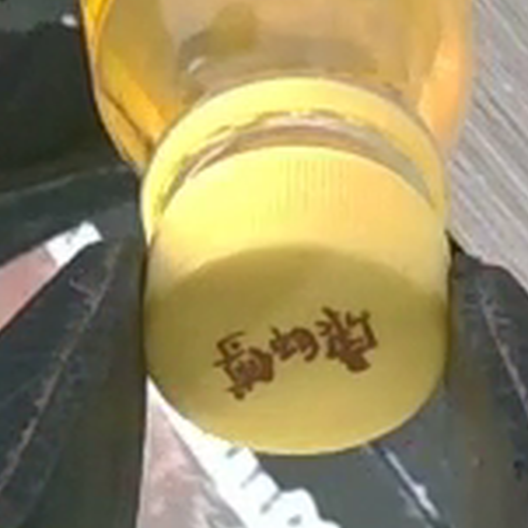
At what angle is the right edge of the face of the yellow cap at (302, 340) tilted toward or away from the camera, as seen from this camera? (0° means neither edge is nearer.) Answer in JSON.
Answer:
{"direction": "toward", "degrees": 1}
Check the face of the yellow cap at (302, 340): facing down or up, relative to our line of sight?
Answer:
down
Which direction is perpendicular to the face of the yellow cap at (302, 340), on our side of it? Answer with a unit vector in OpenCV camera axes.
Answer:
x=-0.03, y=0.55, z=-0.84
